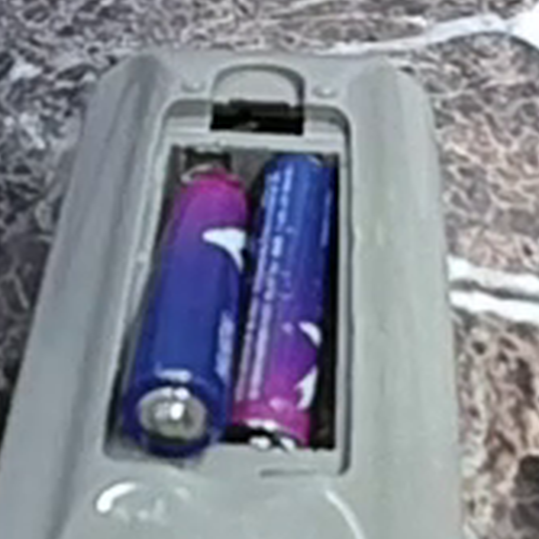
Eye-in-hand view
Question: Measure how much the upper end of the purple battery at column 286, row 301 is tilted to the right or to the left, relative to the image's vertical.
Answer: right by 6°

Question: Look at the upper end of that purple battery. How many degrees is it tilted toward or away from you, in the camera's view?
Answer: away by 43°

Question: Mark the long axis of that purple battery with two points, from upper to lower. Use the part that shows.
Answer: column 301, row 157 and column 269, row 444

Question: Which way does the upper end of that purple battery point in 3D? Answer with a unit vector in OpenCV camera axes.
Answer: x=0.09, y=-0.72, z=0.69

